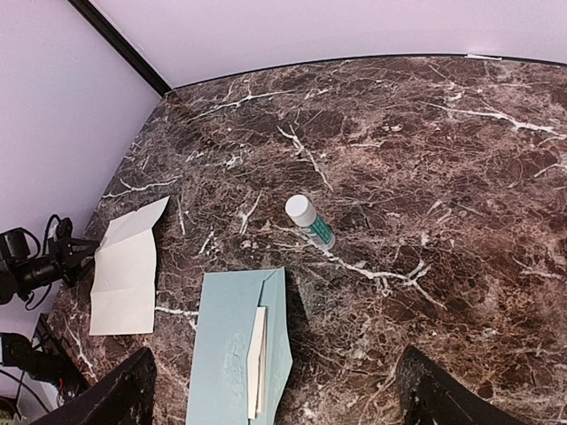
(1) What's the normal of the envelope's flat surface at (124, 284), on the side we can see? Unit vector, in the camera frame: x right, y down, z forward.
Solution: x=-0.40, y=-0.42, z=-0.81
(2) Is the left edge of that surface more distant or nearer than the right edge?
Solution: More distant.
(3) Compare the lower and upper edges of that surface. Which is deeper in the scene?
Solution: The upper edge.
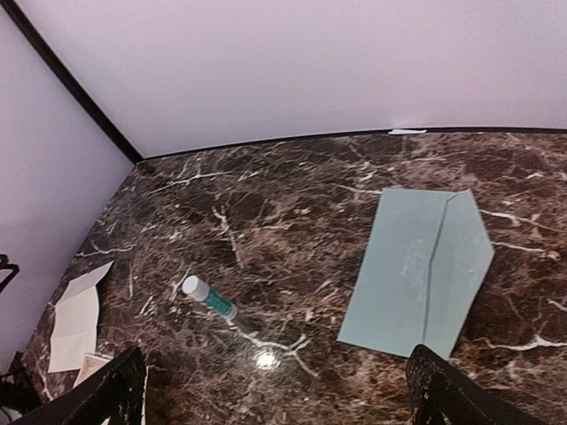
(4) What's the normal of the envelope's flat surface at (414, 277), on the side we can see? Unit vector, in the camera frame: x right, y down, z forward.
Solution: x=-0.40, y=-0.60, z=-0.69
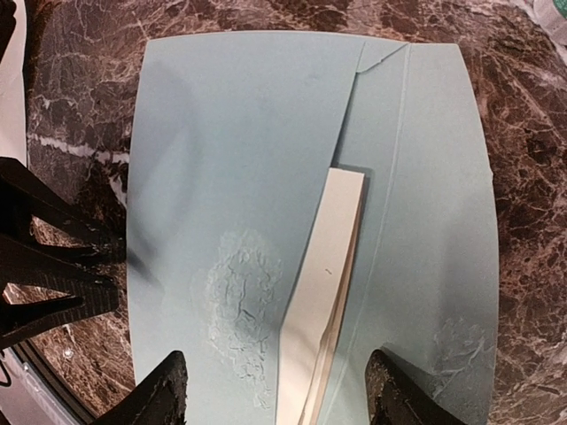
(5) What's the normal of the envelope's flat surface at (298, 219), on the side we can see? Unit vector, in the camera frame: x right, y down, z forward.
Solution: x=-0.29, y=0.12, z=-0.95
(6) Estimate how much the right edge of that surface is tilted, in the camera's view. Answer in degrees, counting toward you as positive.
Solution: 14
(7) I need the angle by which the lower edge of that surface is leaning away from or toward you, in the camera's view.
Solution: 8° away from me.
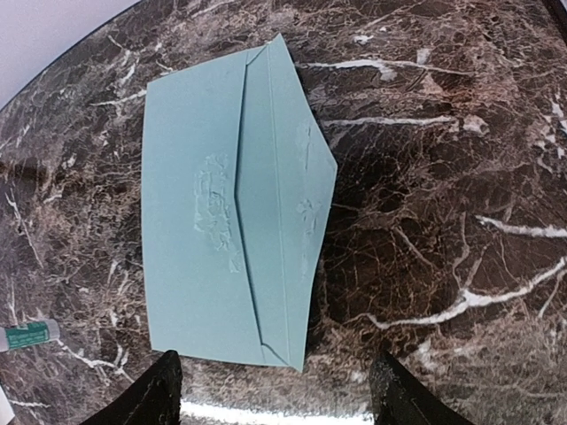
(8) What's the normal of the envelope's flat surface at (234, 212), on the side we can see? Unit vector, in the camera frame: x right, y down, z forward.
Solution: x=-0.29, y=-0.09, z=-0.95
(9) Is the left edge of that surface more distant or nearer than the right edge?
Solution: More distant.
